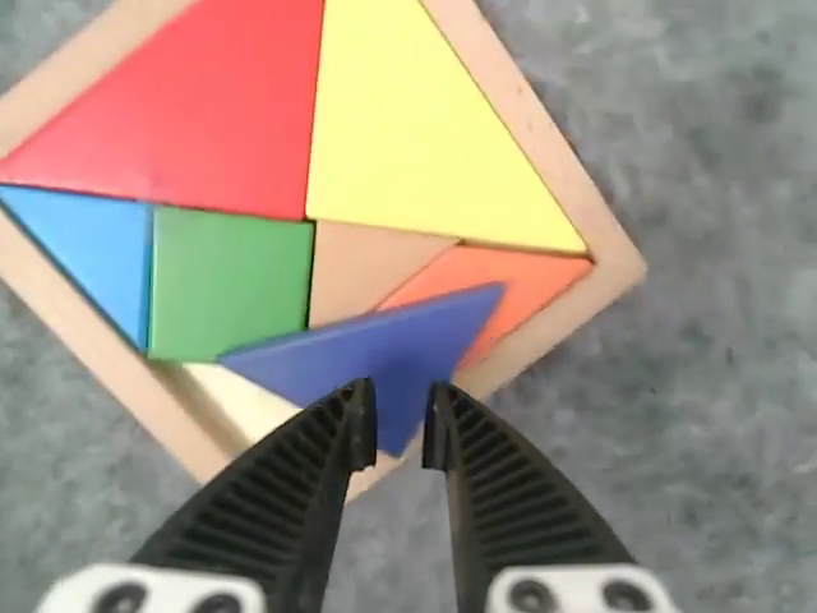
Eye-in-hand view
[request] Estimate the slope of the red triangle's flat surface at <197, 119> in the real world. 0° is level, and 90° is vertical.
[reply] 1 degree.
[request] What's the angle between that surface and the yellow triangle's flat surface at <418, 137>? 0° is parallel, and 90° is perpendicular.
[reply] 1 degree.
